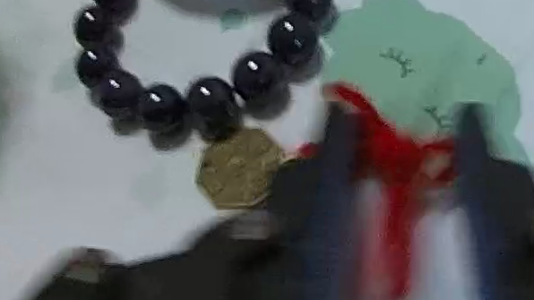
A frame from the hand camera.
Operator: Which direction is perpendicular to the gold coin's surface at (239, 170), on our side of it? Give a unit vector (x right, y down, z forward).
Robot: (-0.27, -0.39, -0.88)
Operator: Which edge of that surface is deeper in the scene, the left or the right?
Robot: the left edge
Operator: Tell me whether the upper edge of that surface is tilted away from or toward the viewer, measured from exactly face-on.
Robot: away from the viewer
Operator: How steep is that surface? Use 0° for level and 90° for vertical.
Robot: 1 degree
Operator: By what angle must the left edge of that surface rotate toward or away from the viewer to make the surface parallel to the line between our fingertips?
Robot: turn it 5 degrees toward the viewer
